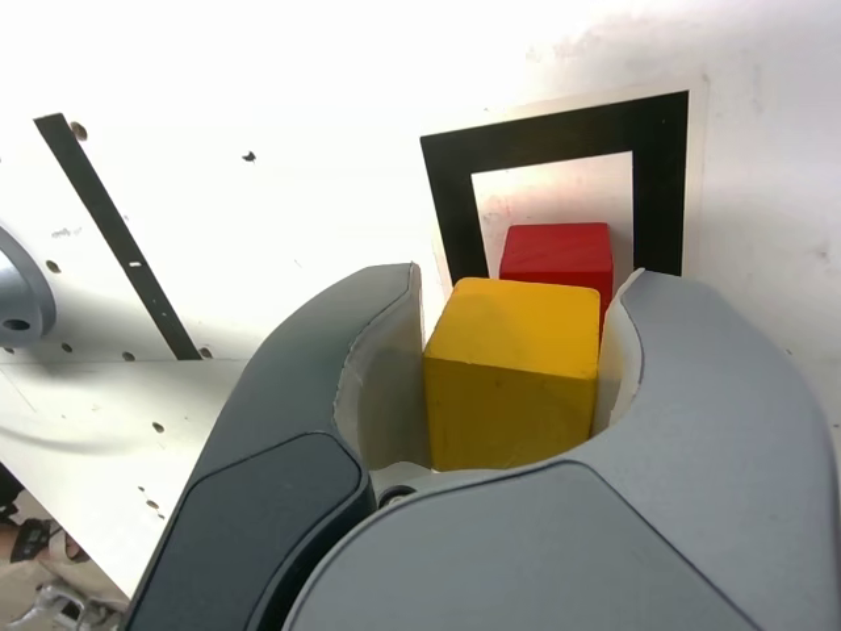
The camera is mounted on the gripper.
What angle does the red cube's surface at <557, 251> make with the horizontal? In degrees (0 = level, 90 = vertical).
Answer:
90 degrees
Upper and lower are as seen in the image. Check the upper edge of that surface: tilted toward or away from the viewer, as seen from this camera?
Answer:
Away
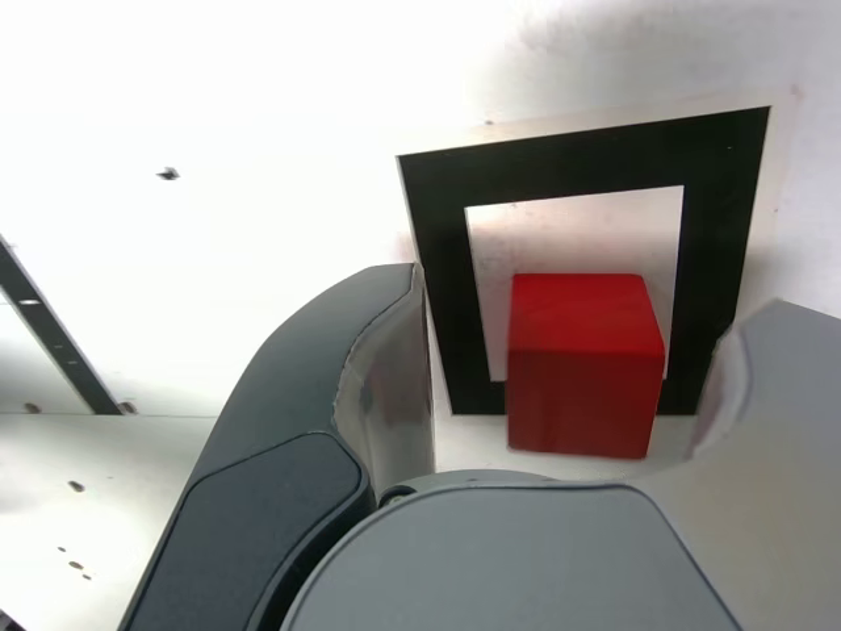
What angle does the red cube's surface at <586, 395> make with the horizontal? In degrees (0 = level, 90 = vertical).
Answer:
2 degrees
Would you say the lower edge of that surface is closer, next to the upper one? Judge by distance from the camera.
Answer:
No
